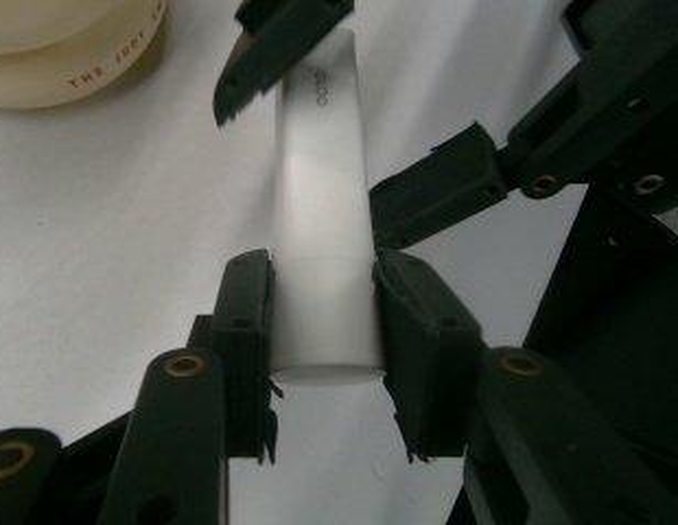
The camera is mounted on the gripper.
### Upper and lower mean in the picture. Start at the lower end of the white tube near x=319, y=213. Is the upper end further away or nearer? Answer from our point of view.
Further away

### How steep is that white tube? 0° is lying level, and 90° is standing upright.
14 deg

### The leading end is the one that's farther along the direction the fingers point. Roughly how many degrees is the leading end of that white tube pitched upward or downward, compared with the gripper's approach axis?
Up by 50 deg

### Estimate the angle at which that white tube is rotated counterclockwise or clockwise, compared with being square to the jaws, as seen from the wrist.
CW by 2 deg

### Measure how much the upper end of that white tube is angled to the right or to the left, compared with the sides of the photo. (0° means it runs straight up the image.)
0 deg

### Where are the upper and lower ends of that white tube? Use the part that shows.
x=318, y=30 and x=319, y=383

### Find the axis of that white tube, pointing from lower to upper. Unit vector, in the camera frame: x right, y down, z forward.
(-0.02, -0.92, 0.39)

